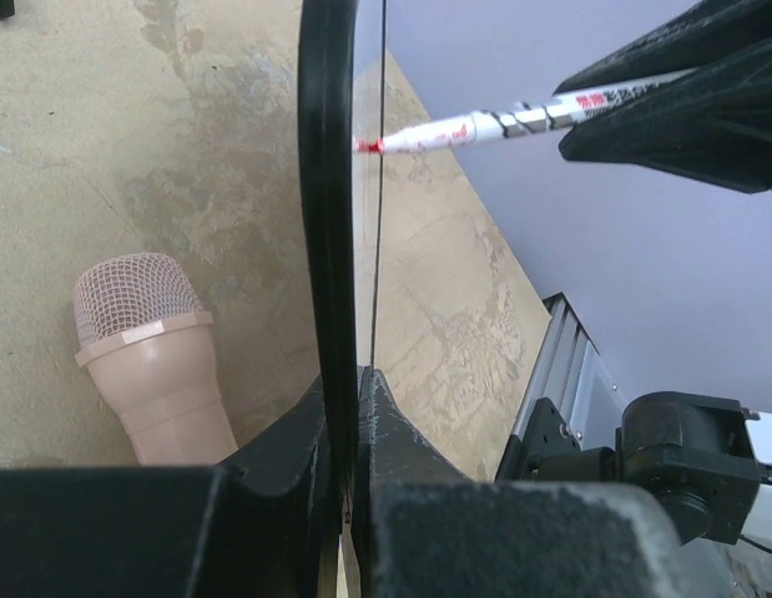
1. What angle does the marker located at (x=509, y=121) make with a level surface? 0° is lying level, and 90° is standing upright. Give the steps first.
Ends: right (x=694, y=80); left (x=356, y=155)
Axis, left to right (right, down, forward): x=0.98, y=-0.22, z=0.01
Up: x=0.72, y=-0.37, z=-0.59
Result: 51°
